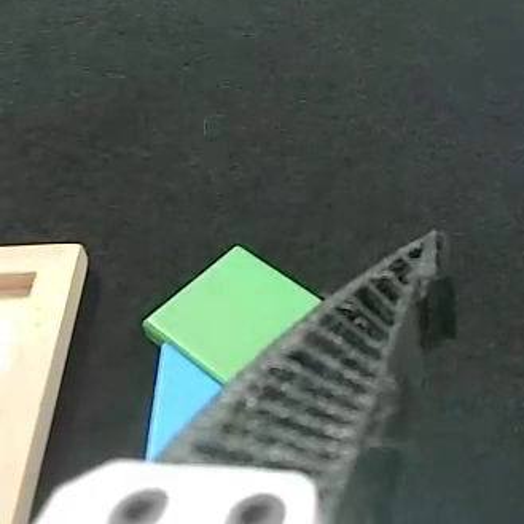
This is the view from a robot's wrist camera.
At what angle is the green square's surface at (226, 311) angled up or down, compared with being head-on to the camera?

up by 30°

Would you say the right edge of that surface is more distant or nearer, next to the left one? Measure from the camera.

nearer

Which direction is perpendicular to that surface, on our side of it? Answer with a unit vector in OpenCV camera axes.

x=-0.09, y=-0.55, z=-0.83

